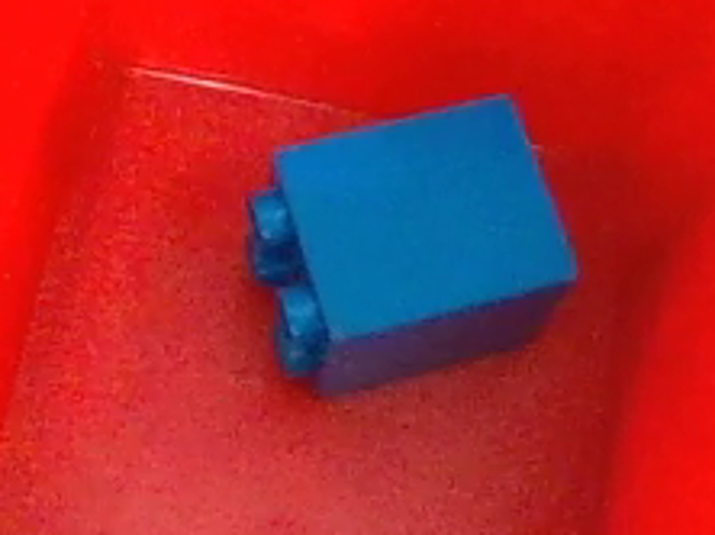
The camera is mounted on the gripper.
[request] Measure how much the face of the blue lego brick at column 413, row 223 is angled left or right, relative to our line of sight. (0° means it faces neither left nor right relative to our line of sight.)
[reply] 7° right
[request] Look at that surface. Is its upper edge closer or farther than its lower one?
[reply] Farther
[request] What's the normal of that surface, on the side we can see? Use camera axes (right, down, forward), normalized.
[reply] [0.07, -0.32, -0.94]
